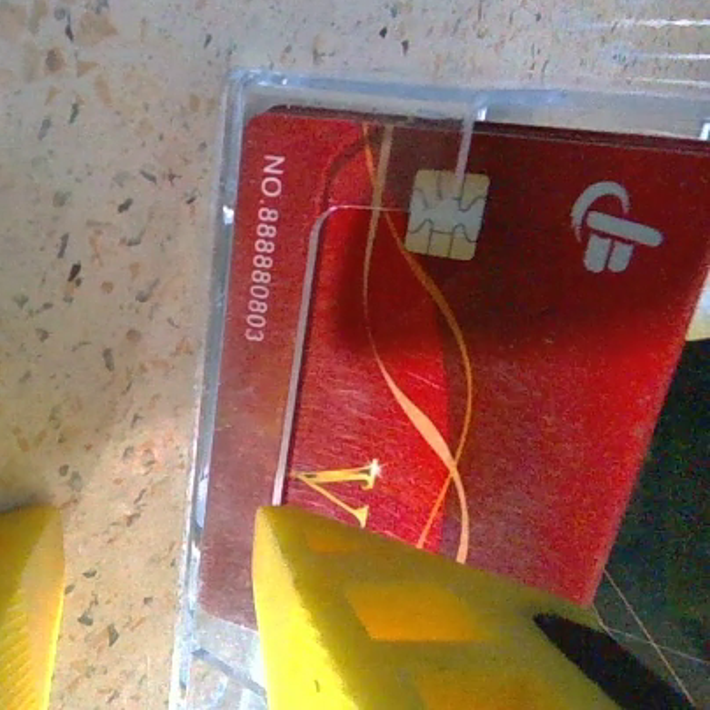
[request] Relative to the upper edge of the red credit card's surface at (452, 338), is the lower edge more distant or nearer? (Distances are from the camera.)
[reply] More distant
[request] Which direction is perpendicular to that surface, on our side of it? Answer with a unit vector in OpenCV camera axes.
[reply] x=-0.16, y=0.36, z=-0.92
